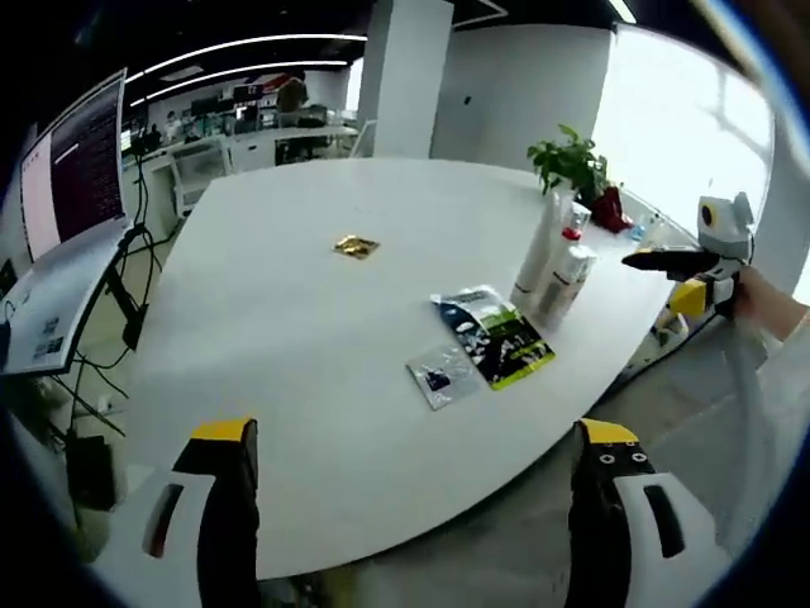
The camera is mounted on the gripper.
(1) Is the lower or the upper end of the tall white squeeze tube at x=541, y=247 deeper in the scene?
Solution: lower
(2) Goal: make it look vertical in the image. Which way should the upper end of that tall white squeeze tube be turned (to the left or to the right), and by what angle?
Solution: turn it left by 22 degrees
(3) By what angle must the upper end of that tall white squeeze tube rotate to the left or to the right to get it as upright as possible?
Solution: turn it right by 1 degree
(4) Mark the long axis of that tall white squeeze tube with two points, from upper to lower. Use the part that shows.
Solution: x=563, y=188 and x=516, y=306
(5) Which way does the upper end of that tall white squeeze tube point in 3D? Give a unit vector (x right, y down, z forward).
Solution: x=0.11, y=-0.75, z=-0.65
